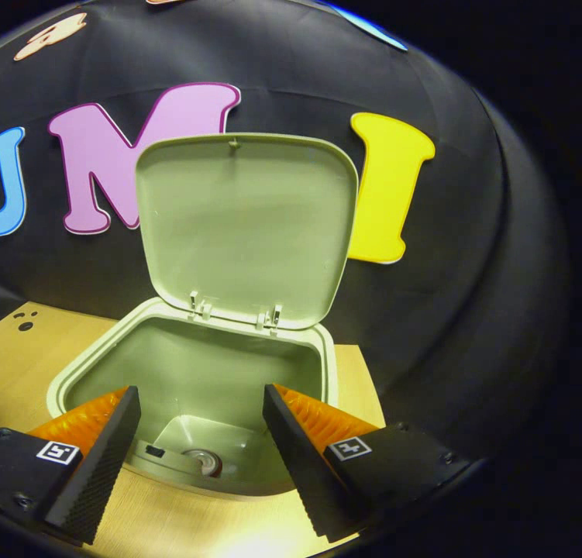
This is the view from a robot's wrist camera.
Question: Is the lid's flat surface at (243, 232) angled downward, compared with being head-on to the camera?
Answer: yes

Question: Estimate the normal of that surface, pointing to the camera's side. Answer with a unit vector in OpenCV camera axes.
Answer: x=-0.06, y=0.45, z=-0.89

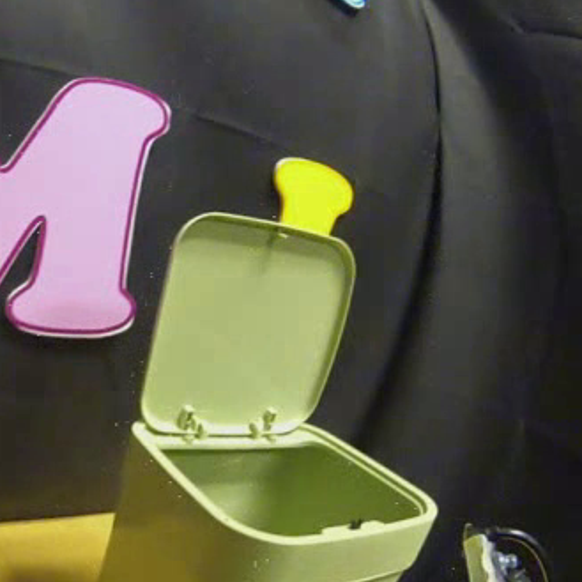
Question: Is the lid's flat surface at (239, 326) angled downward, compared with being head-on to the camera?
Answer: yes

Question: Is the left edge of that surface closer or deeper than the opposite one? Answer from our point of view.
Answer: closer

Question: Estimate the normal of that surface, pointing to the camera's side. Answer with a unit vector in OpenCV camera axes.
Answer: x=0.63, y=0.17, z=-0.76

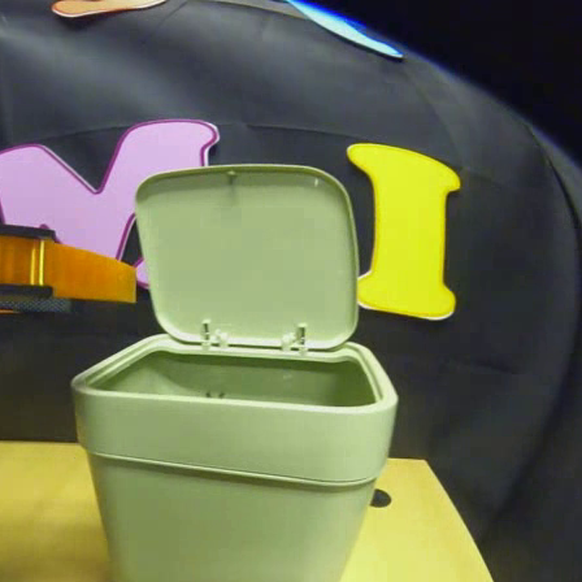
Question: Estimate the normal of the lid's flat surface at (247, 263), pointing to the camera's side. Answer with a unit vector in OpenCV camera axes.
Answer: x=-0.06, y=0.10, z=-0.99

